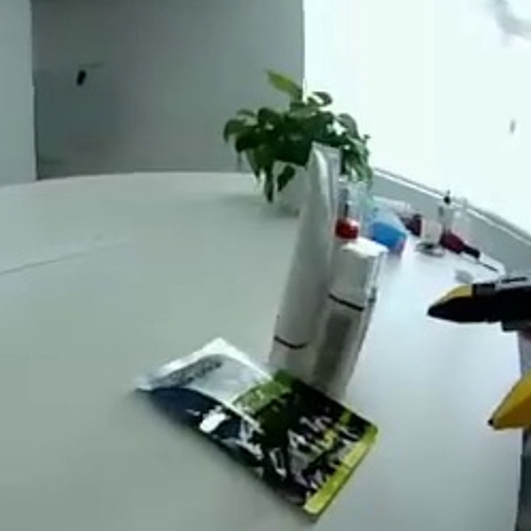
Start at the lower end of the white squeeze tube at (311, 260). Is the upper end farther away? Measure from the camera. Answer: No
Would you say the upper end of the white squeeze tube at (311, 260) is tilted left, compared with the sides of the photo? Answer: No
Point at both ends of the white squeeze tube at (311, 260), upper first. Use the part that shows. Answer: (327, 148) and (284, 371)
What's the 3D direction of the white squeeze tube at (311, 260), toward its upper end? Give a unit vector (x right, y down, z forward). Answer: x=0.19, y=-0.94, z=-0.27
